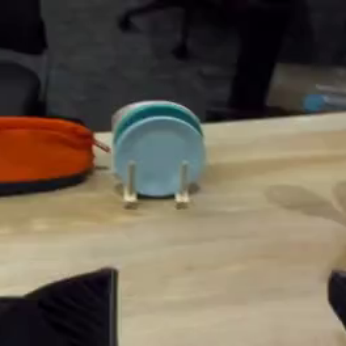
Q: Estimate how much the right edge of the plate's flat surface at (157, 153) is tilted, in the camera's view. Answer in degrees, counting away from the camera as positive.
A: 5
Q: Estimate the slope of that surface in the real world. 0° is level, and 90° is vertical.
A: 80°
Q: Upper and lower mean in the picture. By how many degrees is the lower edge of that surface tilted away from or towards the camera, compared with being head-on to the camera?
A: Away by 33°
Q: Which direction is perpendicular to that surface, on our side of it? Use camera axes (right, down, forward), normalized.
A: [0.09, 0.58, -0.81]
